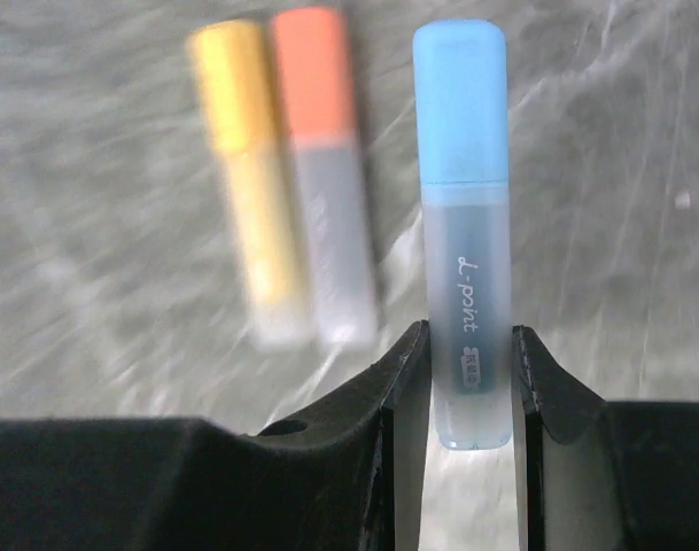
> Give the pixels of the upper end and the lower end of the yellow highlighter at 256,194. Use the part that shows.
217,19 and 291,347
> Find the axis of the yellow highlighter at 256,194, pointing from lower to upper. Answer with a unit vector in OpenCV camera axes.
(-0.19, -0.97, -0.14)
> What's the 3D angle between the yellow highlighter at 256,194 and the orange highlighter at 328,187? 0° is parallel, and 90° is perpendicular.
5°
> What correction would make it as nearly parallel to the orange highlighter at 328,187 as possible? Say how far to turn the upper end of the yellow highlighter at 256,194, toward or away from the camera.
turn it toward the camera by 3°
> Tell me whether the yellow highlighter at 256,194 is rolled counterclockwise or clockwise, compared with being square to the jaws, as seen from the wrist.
counterclockwise
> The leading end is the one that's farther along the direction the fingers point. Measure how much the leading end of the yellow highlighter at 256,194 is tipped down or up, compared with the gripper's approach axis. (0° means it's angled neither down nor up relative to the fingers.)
up by 51°
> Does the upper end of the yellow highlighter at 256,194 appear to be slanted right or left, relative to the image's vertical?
left
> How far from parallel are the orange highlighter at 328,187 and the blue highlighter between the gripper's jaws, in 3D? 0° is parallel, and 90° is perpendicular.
5°
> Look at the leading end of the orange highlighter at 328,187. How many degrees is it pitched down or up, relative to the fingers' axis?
up by 51°
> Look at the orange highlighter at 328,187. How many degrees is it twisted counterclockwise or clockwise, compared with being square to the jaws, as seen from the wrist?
counterclockwise by 5°
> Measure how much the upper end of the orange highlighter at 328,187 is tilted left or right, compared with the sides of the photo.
left by 7°
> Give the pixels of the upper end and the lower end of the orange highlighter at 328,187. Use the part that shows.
307,7 and 349,348
